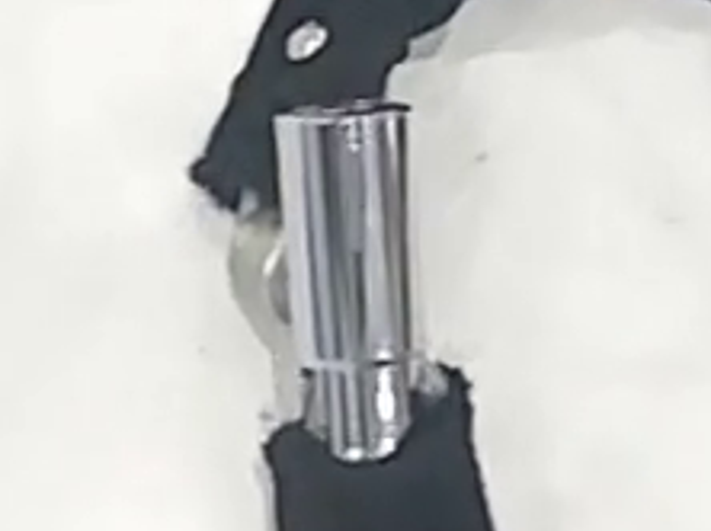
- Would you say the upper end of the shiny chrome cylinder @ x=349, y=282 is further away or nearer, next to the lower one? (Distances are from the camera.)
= Nearer.
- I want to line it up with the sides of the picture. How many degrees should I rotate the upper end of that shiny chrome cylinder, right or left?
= Turn it right by 6°.
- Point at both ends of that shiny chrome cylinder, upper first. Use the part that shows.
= x=329, y=106 and x=368, y=459
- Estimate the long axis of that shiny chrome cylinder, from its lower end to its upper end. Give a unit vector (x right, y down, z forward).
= x=-0.11, y=-0.98, z=-0.15
